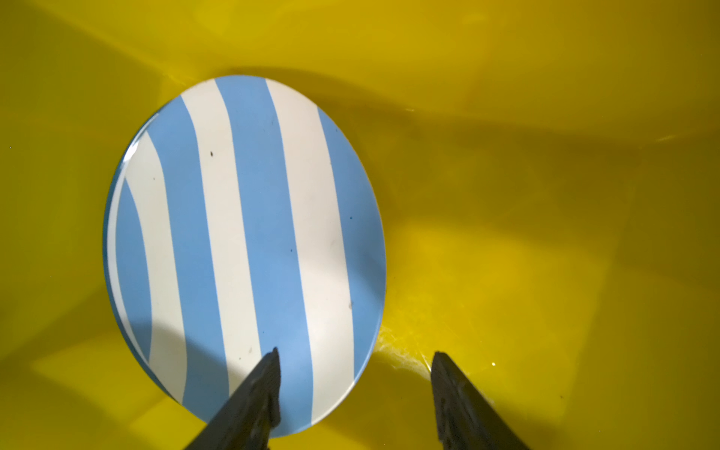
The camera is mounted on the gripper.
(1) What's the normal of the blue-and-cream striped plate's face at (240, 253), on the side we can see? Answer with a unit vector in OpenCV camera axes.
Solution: x=-0.30, y=0.08, z=-0.95
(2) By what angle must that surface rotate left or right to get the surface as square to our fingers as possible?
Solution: turn it right by 21 deg
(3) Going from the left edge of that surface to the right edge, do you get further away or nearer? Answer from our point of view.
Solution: nearer
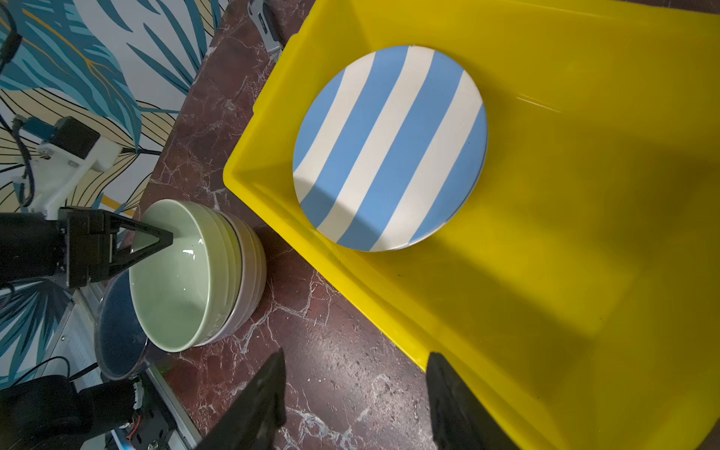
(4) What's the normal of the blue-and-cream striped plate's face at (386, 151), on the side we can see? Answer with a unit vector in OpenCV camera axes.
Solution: x=-0.41, y=-0.16, z=-0.90
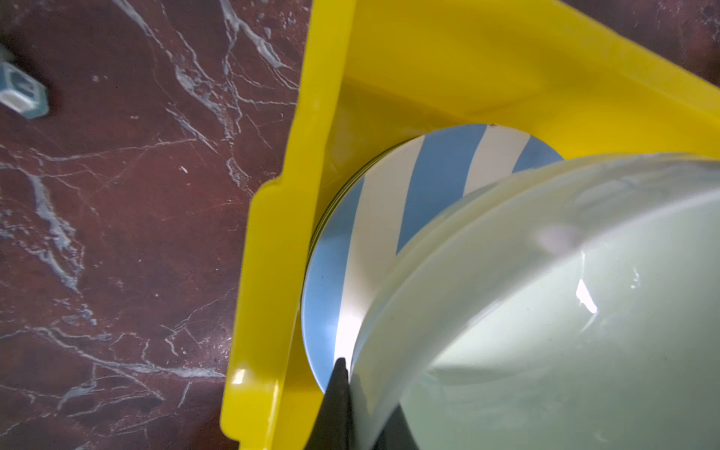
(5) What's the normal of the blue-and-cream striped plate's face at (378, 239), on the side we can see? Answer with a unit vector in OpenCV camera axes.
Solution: x=0.26, y=0.27, z=-0.92
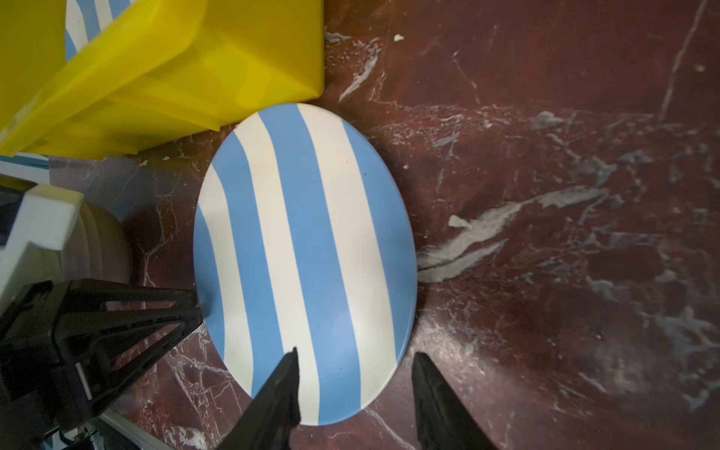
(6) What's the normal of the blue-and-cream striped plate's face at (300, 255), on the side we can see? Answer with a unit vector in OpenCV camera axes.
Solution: x=-0.48, y=0.04, z=-0.88
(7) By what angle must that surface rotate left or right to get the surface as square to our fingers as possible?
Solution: turn it right by 33 deg
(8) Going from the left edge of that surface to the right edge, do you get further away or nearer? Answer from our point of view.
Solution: nearer
